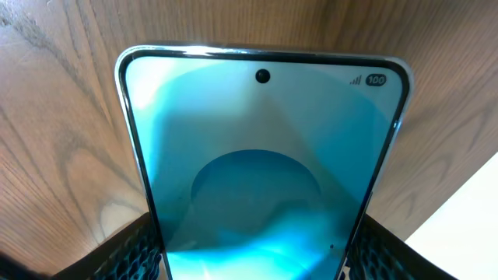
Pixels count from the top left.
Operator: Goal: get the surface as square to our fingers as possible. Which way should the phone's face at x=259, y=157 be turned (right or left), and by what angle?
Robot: Turn it 2 degrees right.
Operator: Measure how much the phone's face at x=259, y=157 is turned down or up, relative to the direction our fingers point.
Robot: 4 degrees down.
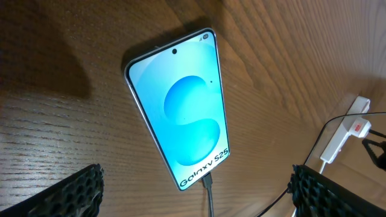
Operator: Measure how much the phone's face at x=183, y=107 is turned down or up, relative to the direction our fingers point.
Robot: 4 degrees down.
